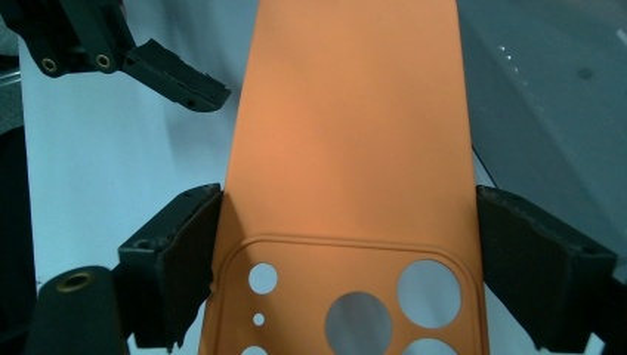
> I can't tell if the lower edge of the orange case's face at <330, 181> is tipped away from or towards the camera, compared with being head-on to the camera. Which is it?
towards
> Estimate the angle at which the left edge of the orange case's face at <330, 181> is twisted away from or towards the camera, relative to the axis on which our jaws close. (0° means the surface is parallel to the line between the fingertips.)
away by 2 degrees
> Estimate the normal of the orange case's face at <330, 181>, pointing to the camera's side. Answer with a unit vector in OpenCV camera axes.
(-0.02, -0.36, -0.93)
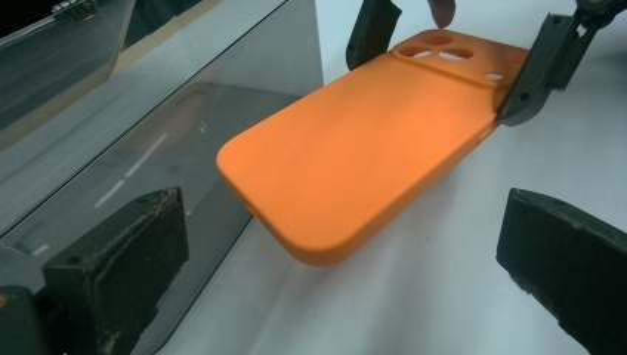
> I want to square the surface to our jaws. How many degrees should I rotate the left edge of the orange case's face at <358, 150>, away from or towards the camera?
turn it towards the camera by 9 degrees
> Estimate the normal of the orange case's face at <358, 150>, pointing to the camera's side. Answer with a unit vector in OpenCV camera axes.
(-0.15, -0.67, -0.72)
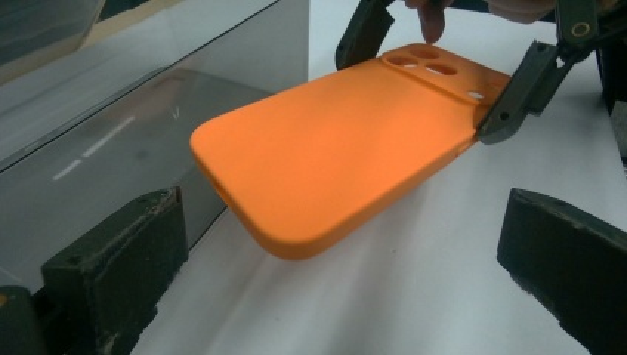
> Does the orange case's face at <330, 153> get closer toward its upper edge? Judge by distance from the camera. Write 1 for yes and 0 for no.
0
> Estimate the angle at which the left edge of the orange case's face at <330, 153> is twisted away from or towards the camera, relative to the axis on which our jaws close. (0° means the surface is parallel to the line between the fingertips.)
0 degrees
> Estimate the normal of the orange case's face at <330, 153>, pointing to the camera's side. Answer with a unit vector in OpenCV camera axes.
(0.00, -0.70, -0.72)
